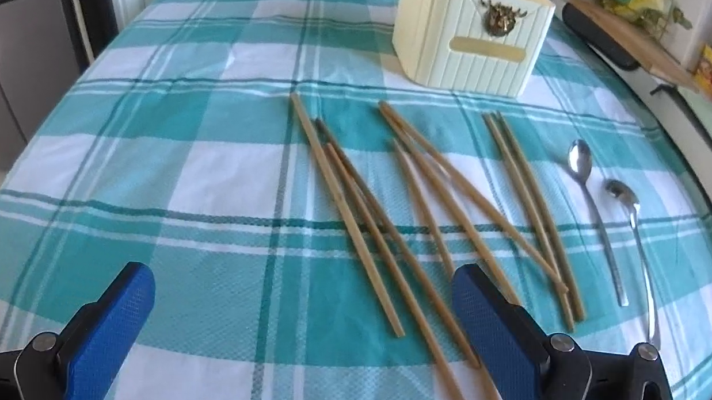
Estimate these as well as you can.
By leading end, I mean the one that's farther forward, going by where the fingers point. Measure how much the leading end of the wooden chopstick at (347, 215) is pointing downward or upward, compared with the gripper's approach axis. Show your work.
Ends: upper (291, 93); lower (400, 337)
Axis, lower to upper (right, down, forward): (-0.37, -0.75, 0.55)
Fingers: (-0.16, -0.36, 0.92)
Result: upward by 30°
